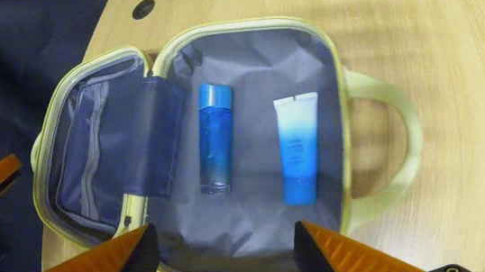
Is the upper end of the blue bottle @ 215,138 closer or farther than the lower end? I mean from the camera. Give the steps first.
Ends: upper 215,83; lower 214,194
Axis, lower to upper (right, down, forward): x=-0.02, y=-0.99, z=0.17
Result: farther
